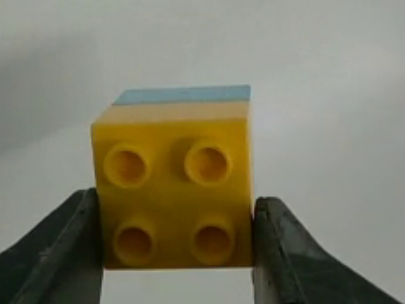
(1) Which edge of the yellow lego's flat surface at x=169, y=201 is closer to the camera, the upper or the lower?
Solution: upper
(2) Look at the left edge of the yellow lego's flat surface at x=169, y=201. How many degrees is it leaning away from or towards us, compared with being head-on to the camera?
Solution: away by 8°
